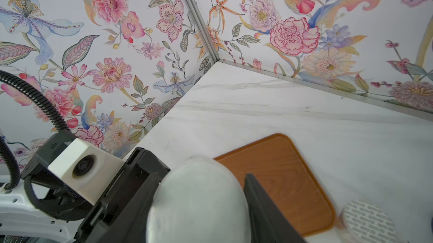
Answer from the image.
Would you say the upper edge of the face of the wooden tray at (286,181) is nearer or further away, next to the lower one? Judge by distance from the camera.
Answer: further away
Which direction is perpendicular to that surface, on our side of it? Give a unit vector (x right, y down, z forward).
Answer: [-0.38, -0.55, -0.74]
